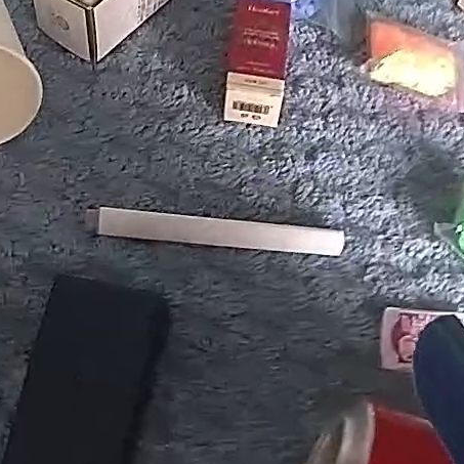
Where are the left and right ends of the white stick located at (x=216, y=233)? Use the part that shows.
(x=87, y=219) and (x=345, y=244)
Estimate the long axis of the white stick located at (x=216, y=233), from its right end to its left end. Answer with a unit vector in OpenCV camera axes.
[-0.99, -0.10, -0.09]
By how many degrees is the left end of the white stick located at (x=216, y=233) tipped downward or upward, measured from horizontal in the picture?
upward by 5 deg
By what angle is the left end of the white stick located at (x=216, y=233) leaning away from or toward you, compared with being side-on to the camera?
toward me by 4 deg
